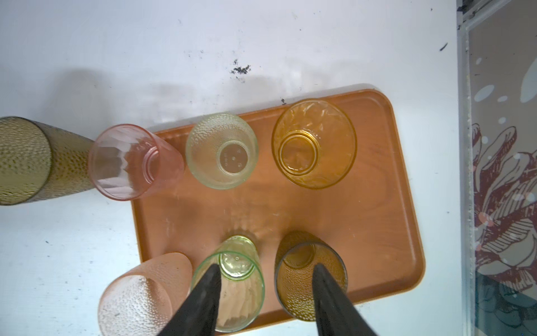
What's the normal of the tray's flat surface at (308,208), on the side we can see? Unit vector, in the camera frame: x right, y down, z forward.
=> (0.03, -0.03, -1.00)
